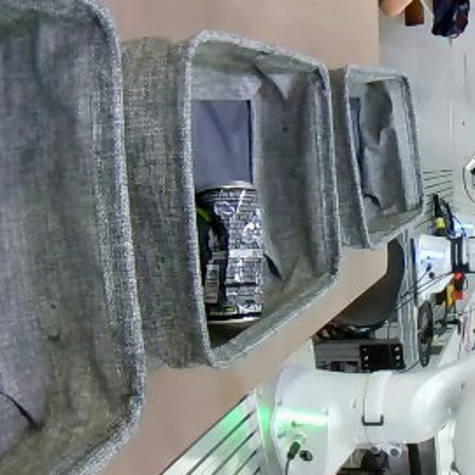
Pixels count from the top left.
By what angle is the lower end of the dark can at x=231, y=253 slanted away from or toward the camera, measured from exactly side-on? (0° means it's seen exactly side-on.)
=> 2 deg toward the camera
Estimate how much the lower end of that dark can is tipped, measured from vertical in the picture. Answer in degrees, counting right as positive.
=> 3
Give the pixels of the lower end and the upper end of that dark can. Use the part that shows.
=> x=235, y=323 and x=229, y=183
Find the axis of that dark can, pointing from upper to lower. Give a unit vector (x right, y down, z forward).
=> x=0.05, y=1.00, z=-0.05
